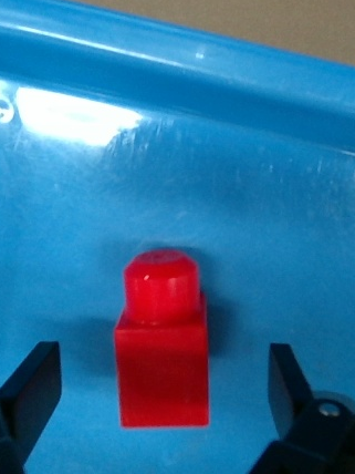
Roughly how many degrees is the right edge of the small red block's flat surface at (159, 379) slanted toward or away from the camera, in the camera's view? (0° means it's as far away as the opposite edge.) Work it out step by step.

Normal (right, down, forward): x=-0.05, y=0.21, z=-0.98
Result: toward the camera by 6°

